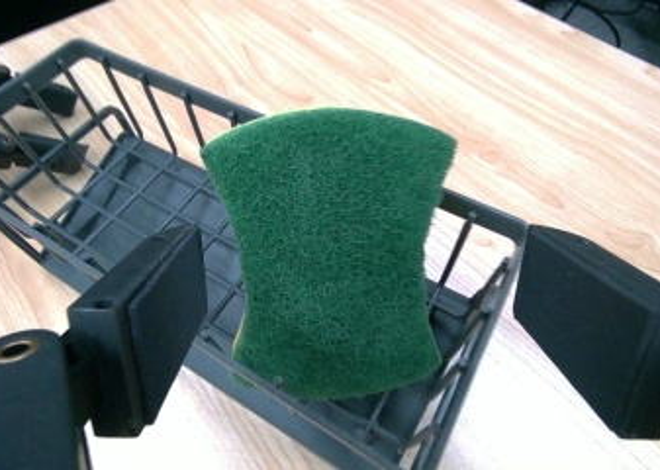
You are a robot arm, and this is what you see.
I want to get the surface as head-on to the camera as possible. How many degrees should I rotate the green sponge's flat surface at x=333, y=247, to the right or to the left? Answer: Turn it left by 6 deg
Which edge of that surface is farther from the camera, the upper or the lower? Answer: Lower
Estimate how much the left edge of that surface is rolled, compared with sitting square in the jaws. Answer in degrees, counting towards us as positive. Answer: 5
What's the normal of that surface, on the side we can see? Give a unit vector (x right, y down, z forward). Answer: (0.10, 0.30, -0.95)
